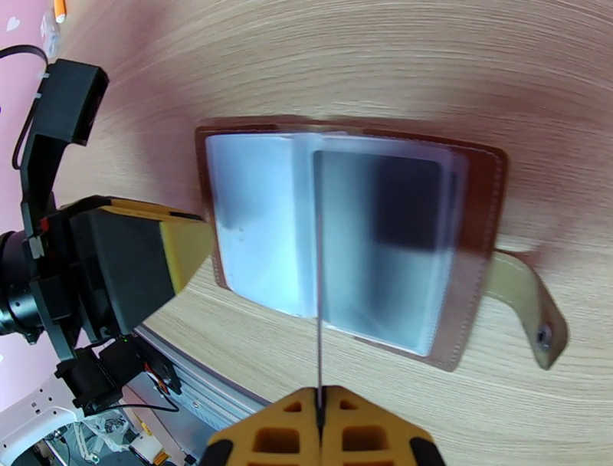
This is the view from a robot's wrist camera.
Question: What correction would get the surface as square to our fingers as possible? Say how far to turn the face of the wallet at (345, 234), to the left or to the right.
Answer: Turn it right by 31°.

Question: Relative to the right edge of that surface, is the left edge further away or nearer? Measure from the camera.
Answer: Further away.

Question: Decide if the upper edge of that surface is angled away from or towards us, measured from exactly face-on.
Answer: Towards.

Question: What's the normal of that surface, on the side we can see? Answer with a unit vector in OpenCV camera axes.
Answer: (-0.53, 0.34, -0.77)

